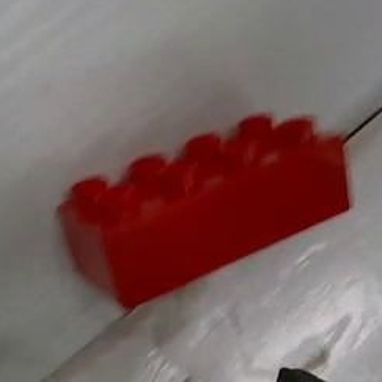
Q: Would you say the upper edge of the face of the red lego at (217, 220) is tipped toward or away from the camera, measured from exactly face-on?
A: Toward.
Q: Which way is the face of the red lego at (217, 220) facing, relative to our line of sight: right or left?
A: Right.
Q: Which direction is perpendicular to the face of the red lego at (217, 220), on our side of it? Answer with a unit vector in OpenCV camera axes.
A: [0.46, 0.15, -0.88]
